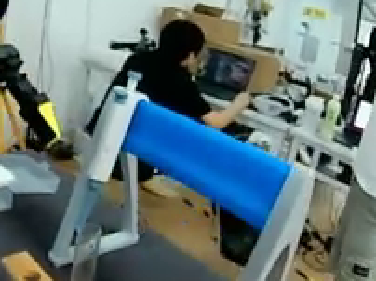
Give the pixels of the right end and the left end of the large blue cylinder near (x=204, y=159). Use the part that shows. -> (x=277, y=199) and (x=130, y=121)
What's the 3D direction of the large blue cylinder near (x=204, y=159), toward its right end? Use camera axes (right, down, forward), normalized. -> (0.73, 0.35, -0.59)
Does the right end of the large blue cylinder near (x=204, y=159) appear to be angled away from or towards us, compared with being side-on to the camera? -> Towards.
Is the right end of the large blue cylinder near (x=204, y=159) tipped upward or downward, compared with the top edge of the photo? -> Down.
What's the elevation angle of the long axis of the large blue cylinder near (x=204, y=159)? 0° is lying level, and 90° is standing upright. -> 0 degrees.
